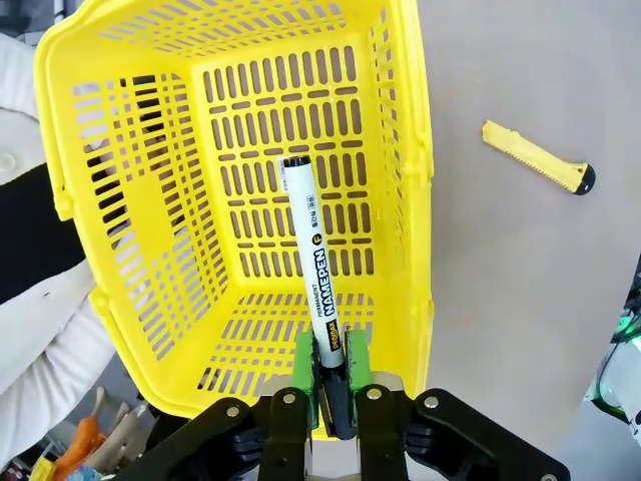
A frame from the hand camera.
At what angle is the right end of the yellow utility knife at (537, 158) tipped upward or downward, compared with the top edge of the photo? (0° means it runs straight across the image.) Down by 28°.
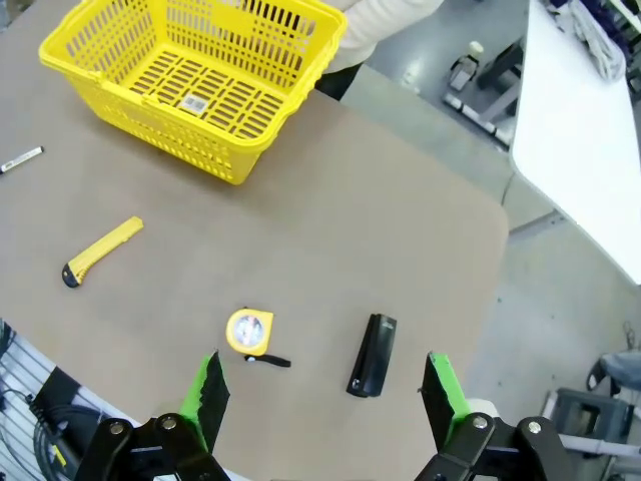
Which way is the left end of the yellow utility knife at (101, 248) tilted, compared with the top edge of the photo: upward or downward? Down.
